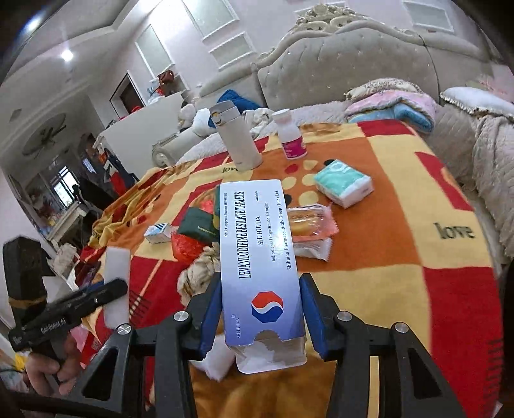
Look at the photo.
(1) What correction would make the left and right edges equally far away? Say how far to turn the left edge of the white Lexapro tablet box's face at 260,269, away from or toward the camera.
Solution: Turn it away from the camera by 2°
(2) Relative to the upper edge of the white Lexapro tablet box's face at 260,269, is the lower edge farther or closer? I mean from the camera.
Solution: Closer
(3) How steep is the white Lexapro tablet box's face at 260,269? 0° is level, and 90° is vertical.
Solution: 34°
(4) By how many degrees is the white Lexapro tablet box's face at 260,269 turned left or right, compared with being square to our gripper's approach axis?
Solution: Right by 2°
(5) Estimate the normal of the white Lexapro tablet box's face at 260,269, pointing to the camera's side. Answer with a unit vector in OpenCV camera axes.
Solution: [0.03, -0.55, -0.84]
